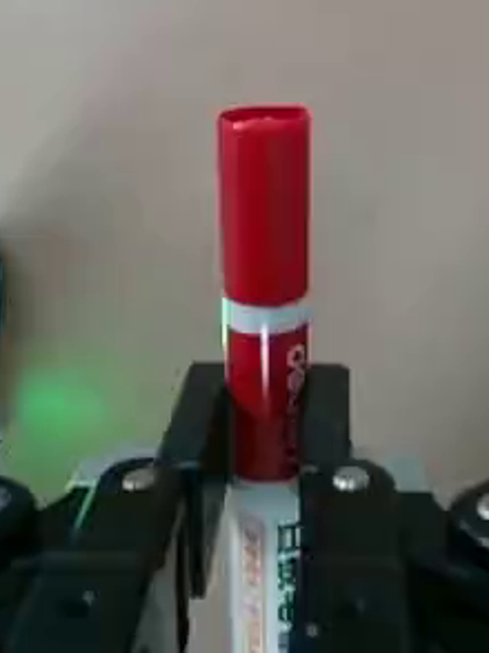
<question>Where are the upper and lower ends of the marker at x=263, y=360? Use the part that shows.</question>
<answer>x=264, y=107 and x=263, y=652</answer>
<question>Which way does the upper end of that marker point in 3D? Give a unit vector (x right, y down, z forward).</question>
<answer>(-0.01, -0.90, -0.43)</answer>
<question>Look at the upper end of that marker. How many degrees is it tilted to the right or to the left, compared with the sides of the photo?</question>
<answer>0°</answer>
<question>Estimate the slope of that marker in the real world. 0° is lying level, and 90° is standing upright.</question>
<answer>32°</answer>
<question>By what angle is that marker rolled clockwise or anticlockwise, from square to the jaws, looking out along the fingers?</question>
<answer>clockwise by 1°</answer>
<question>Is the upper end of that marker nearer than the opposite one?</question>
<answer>yes</answer>
